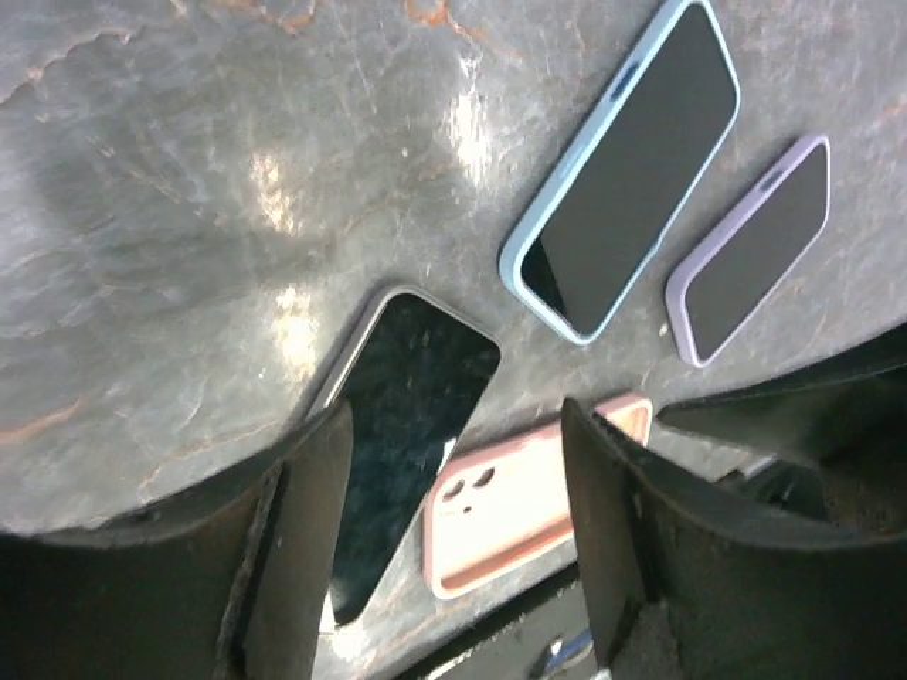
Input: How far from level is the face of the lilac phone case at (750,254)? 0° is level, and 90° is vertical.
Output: 1 deg
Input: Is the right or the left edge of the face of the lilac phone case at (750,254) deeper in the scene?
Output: right
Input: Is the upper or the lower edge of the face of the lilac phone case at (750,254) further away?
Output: lower
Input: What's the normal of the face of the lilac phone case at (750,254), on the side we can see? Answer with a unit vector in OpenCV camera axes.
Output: (0.56, 0.33, -0.76)
